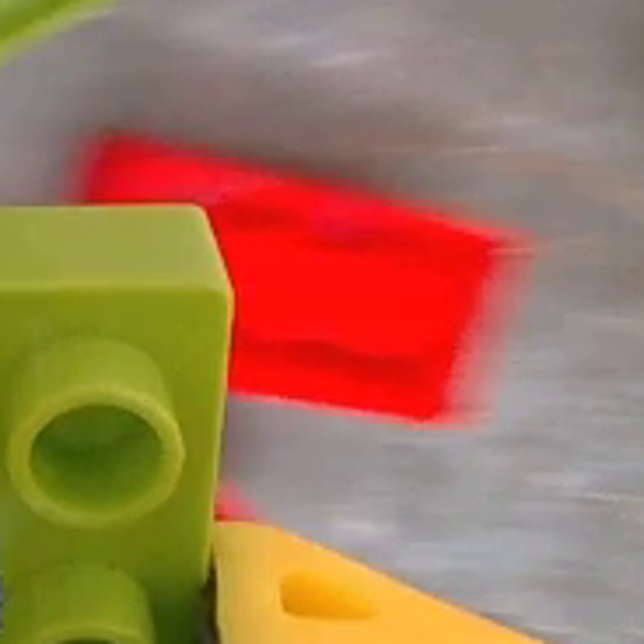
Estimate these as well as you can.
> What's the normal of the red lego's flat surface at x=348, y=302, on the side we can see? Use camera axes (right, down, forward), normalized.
(0.48, 0.33, -0.81)
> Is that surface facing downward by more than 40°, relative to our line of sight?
No.
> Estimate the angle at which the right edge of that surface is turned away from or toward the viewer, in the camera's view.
32° away.
